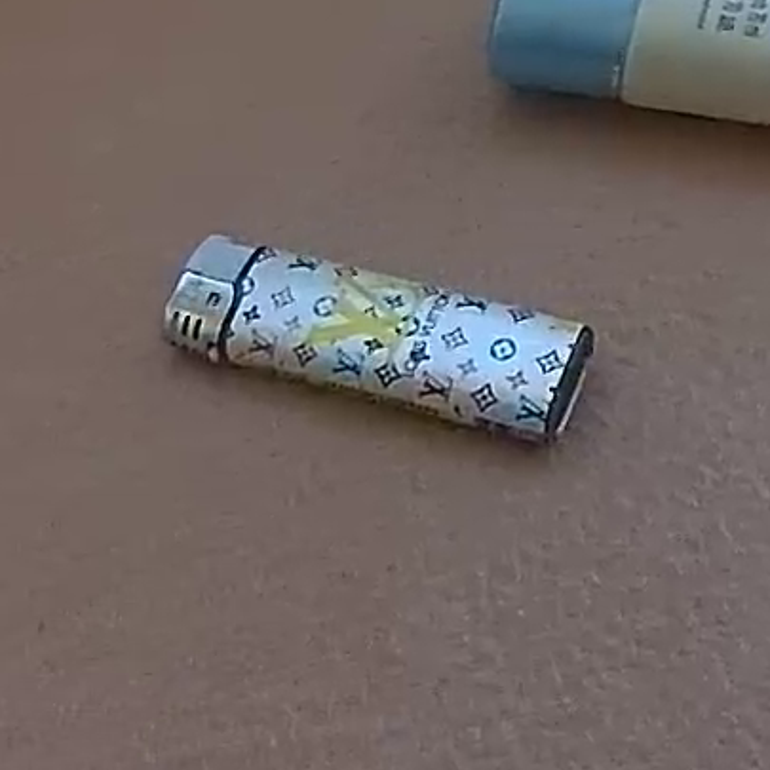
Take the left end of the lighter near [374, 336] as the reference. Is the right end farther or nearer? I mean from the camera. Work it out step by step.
Ends: right [578, 393]; left [173, 282]
Axis, left to right (right, down, forward): (0.88, 0.25, -0.39)
Result: Nearer
